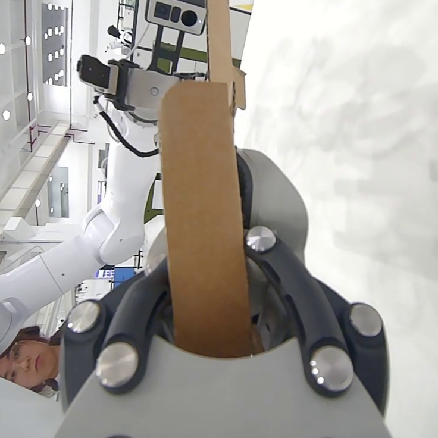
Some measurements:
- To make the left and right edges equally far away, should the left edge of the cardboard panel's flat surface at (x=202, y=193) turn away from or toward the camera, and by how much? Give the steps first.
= Normal (right, down, forward): x=0.07, y=-0.01, z=-1.00
Result: turn it 1 degree away from the camera
